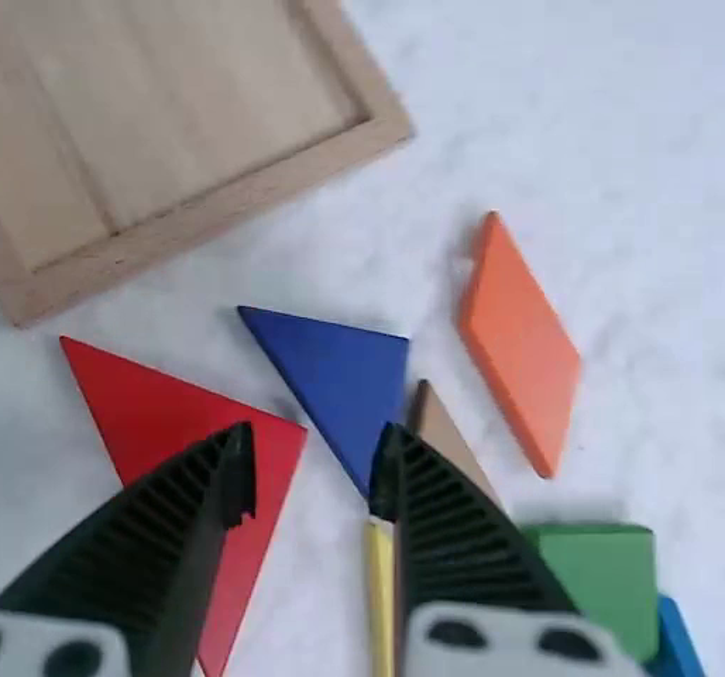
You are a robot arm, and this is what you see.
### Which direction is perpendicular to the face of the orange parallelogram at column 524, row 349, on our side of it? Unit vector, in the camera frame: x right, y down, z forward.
(0.33, -0.13, -0.93)

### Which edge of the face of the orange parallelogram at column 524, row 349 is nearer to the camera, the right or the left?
left

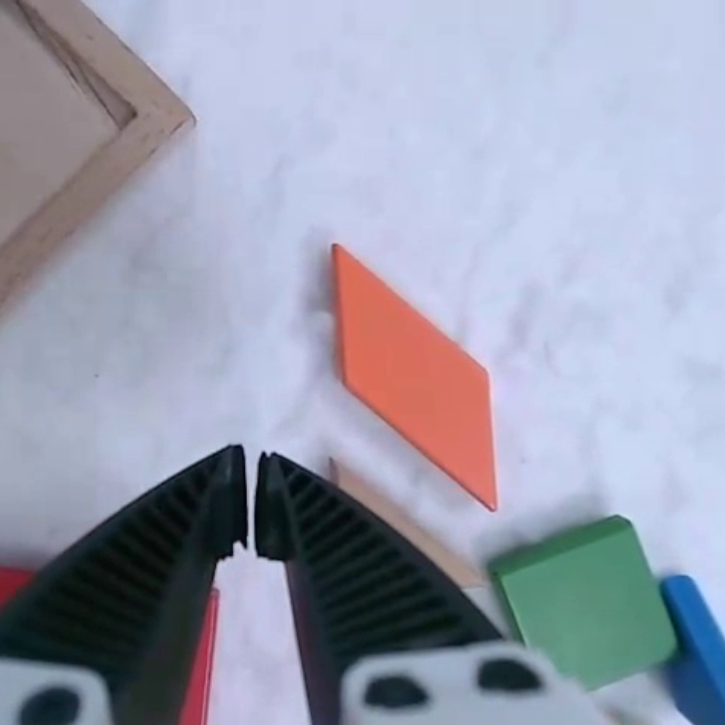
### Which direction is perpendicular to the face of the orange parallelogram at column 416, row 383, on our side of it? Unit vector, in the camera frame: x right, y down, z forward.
(0.19, -0.06, -0.98)

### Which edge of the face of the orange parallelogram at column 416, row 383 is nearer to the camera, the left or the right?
left

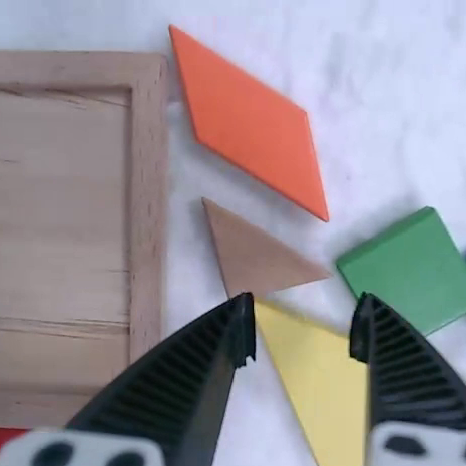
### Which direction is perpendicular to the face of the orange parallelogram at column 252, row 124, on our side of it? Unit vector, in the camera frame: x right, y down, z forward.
(-0.05, 0.06, -1.00)

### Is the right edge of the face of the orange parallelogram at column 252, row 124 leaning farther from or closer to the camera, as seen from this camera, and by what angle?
closer by 1°

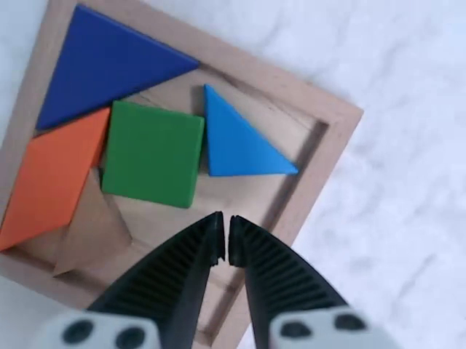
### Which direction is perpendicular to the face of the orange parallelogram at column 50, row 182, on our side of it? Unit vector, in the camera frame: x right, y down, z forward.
(-0.08, 0.19, -0.98)

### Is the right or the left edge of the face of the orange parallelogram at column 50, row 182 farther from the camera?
left

